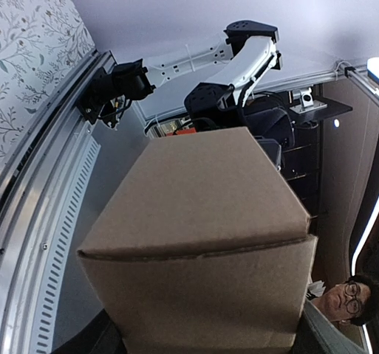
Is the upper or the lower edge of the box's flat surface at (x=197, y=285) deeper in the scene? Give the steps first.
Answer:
Normal (right, down, forward): (-0.02, 0.34, -0.94)
Result: The lower edge
